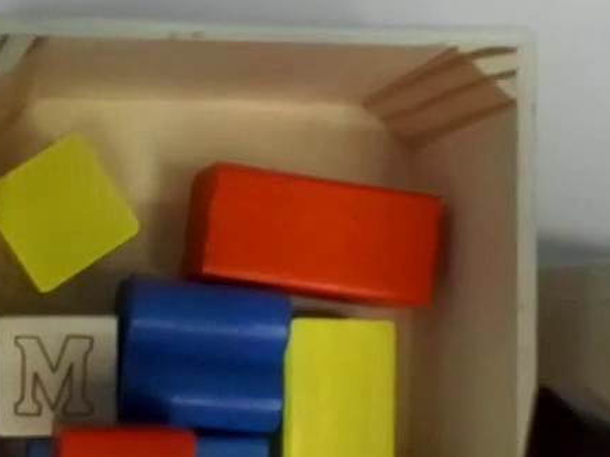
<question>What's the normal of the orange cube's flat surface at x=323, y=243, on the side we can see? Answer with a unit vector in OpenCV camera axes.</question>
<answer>x=0.29, y=-0.06, z=-0.96</answer>
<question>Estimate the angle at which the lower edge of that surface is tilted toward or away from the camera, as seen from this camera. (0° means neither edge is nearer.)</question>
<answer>3° toward.</answer>
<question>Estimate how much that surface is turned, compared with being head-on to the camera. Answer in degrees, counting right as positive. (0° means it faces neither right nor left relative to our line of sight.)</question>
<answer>18</answer>
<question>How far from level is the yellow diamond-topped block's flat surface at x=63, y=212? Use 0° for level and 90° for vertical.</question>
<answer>5°.</answer>
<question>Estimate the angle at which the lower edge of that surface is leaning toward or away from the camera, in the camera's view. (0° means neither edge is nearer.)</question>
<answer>5° toward.</answer>
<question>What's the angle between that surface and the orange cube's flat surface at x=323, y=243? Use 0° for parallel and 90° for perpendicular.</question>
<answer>3°.</answer>
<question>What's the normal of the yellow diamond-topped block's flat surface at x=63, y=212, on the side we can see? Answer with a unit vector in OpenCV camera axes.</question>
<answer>x=0.23, y=-0.08, z=-0.97</answer>
